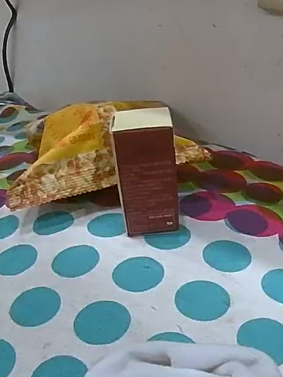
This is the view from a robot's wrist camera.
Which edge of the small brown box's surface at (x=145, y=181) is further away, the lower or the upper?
Lower
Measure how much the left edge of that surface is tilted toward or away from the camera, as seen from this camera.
4° toward
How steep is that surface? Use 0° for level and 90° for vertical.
89°
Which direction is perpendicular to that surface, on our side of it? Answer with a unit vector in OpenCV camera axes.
x=0.05, y=0.48, z=-0.87
